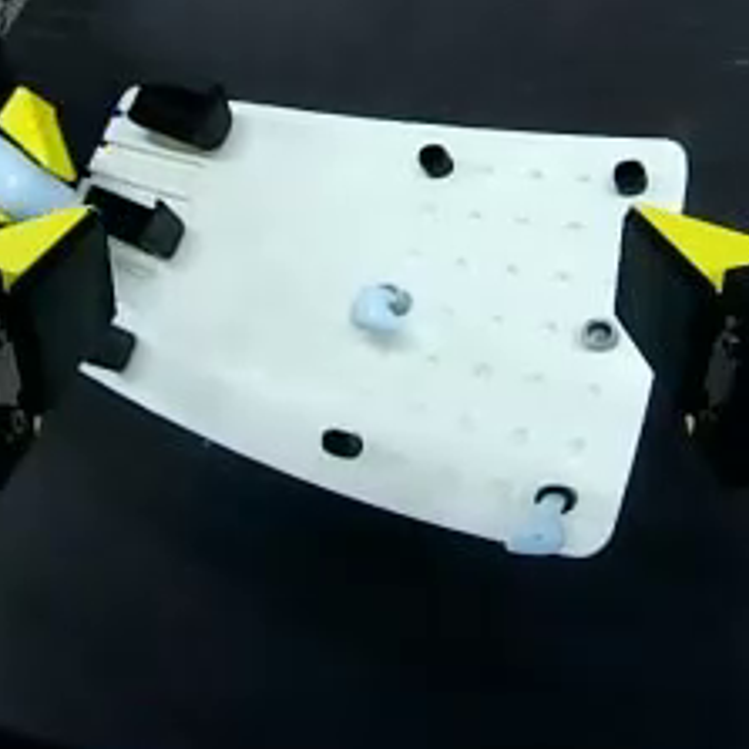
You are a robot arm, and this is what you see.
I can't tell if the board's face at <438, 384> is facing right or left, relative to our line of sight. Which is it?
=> Left
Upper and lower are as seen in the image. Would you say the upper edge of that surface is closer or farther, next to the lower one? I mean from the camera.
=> Farther
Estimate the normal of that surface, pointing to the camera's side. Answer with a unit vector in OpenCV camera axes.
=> [-0.37, -0.17, -0.91]
